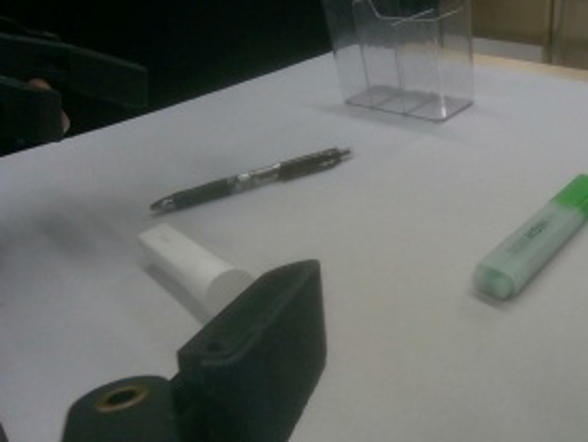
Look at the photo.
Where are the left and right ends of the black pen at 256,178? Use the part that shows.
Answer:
149,209 and 351,152
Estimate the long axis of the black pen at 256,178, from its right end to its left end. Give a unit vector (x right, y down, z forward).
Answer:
[-0.95, 0.32, -0.05]
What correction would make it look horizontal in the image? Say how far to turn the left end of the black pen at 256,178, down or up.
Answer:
turn it 16° up
